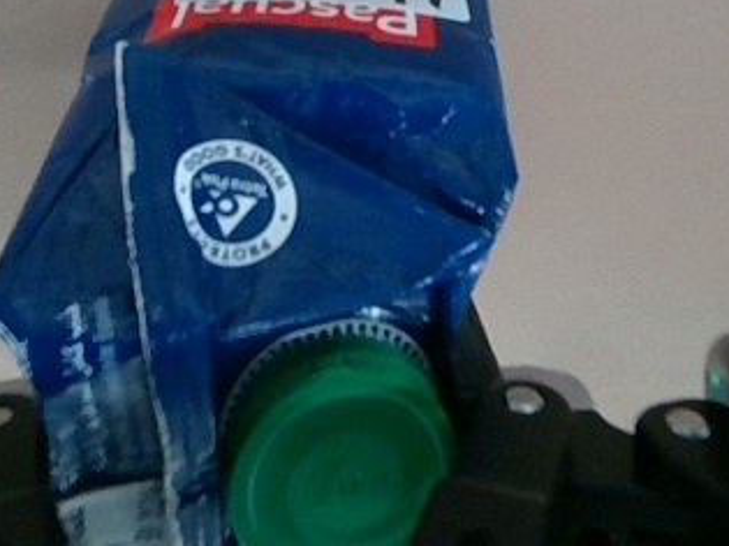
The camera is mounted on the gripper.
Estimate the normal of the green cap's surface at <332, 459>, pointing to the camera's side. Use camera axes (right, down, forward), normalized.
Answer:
(0.16, 0.51, -0.84)
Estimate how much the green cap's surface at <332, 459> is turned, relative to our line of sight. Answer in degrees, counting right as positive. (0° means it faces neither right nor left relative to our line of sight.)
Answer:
10
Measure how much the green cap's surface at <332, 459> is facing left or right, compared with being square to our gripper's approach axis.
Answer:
8 degrees right.
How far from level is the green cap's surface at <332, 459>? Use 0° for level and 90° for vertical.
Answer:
14 degrees.
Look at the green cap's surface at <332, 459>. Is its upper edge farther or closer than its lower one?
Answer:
Closer.
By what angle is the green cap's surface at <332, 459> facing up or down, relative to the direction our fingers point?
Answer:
7 degrees down.
